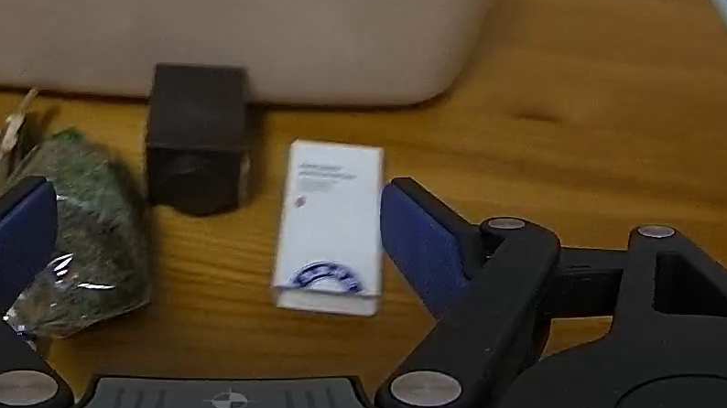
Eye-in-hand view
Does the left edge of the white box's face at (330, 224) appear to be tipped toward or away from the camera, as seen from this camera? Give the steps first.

Normal (right, down, forward): x=0.17, y=-0.59, z=-0.79
Result: toward

